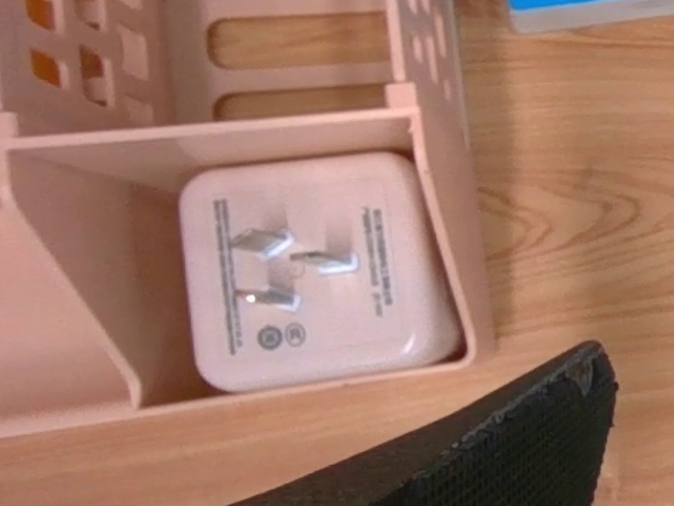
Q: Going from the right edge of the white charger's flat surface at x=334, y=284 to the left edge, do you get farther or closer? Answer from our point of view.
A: farther
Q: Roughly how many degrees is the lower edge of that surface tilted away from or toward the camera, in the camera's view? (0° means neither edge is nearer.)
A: 1 deg toward the camera
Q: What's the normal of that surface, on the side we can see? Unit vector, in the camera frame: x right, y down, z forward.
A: [-0.31, -0.05, -0.95]
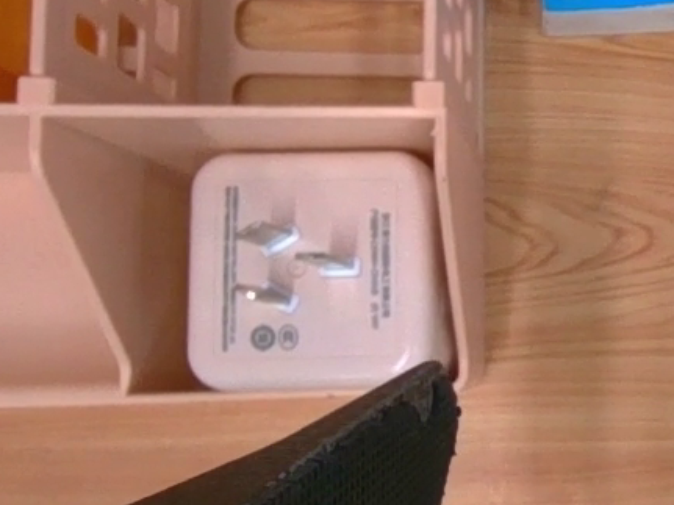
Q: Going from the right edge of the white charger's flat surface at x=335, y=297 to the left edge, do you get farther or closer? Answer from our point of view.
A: farther
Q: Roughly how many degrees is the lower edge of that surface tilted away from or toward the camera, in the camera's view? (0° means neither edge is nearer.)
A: 2 deg toward the camera
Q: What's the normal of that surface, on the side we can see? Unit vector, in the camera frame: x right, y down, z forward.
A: [-0.28, -0.07, -0.96]
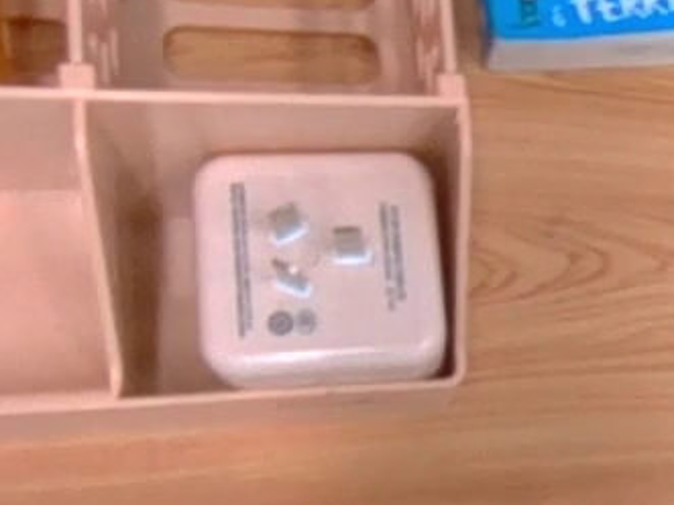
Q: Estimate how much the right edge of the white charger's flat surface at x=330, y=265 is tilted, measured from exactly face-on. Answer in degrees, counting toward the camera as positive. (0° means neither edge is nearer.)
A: 3
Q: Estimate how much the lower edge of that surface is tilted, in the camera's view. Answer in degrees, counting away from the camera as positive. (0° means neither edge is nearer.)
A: -14
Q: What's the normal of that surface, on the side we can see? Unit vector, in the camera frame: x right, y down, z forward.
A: [-0.04, -0.25, -0.97]
